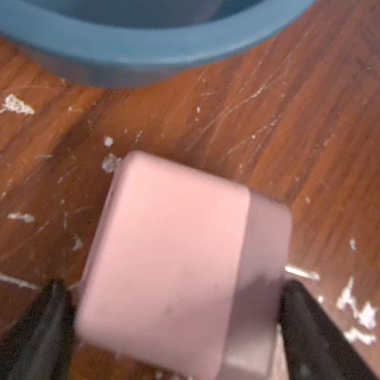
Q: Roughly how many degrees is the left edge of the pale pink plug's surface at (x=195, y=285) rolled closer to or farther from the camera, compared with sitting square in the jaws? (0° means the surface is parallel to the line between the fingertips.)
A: 7° closer
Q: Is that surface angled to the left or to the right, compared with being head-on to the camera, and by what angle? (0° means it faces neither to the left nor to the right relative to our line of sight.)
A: 11° right
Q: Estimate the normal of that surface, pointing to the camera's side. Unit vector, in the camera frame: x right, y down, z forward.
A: [0.17, 0.06, -0.98]
